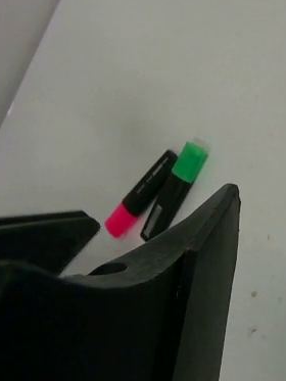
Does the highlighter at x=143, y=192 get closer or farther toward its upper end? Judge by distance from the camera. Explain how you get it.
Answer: Ends: upper x=174, y=153; lower x=110, y=234
Axis, lower to upper (right, down, forward): [0.55, -0.75, -0.35]
Result: Closer
